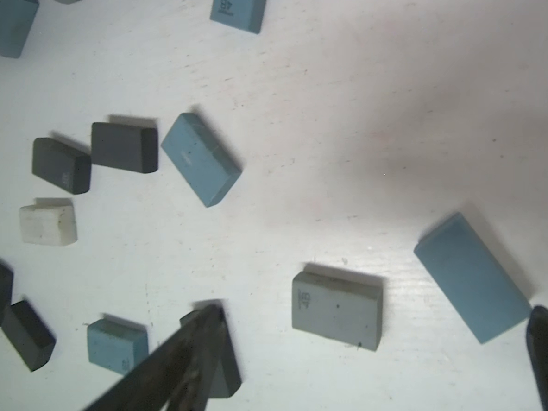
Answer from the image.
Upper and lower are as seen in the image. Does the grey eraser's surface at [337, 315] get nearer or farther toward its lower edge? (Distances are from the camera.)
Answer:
Farther.
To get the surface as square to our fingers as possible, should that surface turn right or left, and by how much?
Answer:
Turn it 19 degrees right.
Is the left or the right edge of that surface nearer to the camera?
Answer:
The right edge.
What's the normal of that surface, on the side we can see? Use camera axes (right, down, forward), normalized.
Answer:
(-0.56, 0.23, -0.79)
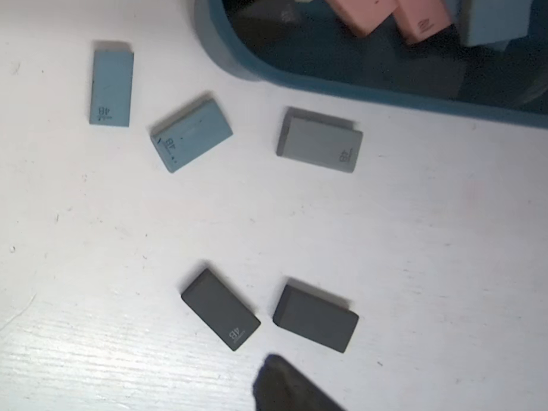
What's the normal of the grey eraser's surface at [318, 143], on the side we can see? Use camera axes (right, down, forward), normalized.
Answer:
(0.40, 0.18, -0.90)
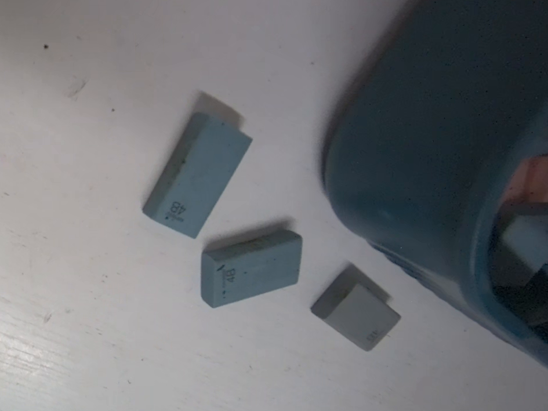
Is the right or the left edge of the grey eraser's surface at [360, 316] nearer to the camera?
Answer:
The left edge.
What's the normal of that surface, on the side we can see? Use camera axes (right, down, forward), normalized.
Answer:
(0.65, 0.33, -0.68)
